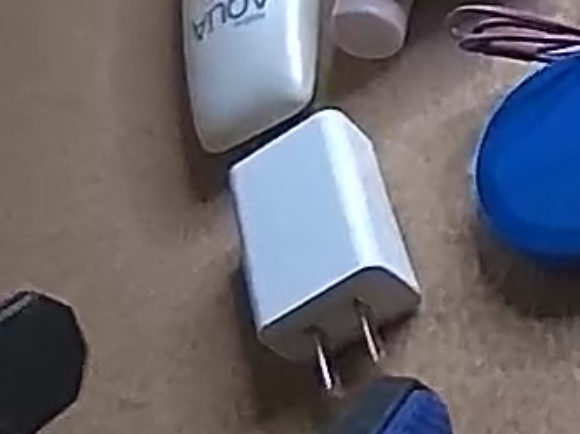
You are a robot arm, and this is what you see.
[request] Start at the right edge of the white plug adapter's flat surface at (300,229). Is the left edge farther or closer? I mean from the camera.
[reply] farther
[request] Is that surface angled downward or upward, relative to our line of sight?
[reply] up
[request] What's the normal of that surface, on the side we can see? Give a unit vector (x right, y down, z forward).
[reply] (-0.56, -0.43, -0.71)
